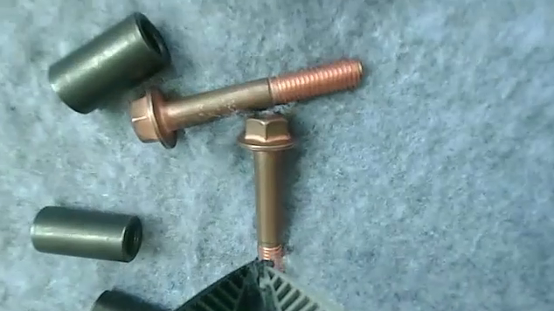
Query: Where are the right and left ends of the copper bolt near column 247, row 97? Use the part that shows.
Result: column 362, row 69 and column 132, row 124
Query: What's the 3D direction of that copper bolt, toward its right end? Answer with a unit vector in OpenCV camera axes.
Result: [0.97, -0.22, -0.04]
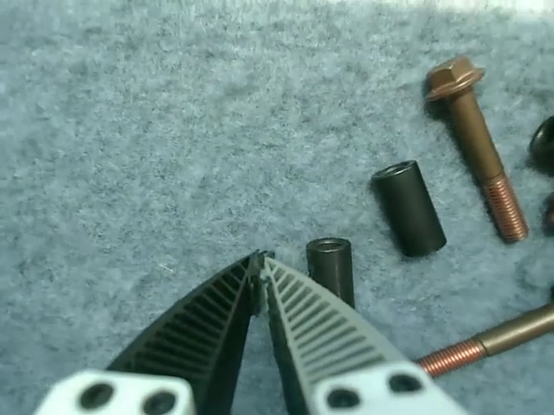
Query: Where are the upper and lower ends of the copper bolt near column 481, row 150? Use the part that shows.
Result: column 445, row 62 and column 518, row 240
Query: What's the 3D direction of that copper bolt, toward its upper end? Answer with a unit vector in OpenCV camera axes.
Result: [-0.49, -0.83, -0.27]
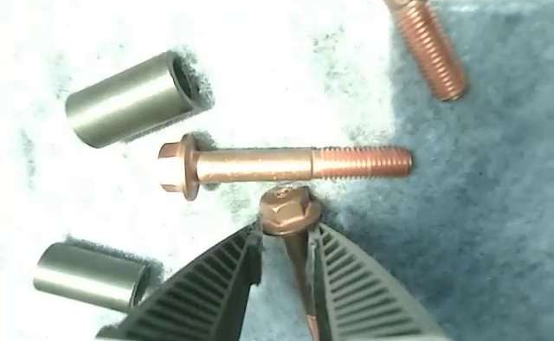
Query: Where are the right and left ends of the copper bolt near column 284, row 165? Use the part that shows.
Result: column 411, row 161 and column 158, row 169
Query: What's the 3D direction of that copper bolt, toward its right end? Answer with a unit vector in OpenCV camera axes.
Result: [1.00, -0.03, 0.01]
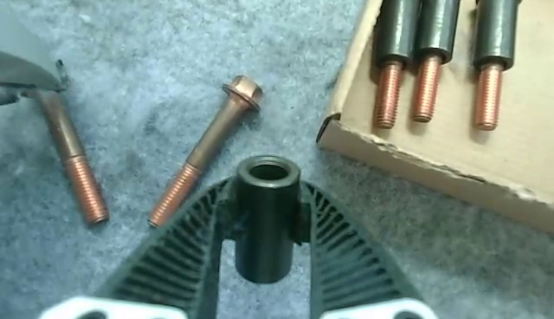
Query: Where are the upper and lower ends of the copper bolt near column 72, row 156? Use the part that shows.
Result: column 44, row 87 and column 98, row 222
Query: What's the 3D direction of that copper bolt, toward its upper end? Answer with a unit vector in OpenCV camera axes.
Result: [-0.43, -0.90, 0.04]
